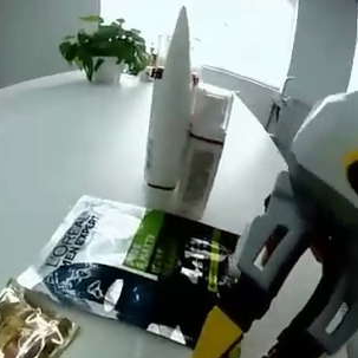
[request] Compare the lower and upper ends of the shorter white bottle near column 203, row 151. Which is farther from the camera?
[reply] Lower.
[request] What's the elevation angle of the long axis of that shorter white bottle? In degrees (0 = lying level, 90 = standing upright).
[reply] 86 degrees.
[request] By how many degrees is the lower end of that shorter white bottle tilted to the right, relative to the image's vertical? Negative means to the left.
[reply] -13
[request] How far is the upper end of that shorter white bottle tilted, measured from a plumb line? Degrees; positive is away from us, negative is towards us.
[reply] 4
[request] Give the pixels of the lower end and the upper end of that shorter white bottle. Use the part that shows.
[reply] column 187, row 215 and column 216, row 87
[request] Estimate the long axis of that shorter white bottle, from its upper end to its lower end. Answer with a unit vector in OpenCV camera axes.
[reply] (-0.20, 0.90, 0.40)
